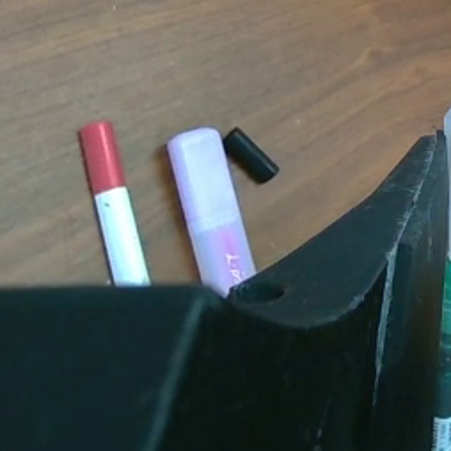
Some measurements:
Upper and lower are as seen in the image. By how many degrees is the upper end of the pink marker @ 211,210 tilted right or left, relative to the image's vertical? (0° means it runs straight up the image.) 15° left
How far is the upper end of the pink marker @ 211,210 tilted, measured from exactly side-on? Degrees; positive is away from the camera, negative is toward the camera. -3
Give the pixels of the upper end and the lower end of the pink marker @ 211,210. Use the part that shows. 190,131 and 233,290
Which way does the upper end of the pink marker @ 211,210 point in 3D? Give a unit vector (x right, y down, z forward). (-0.29, -0.95, -0.08)
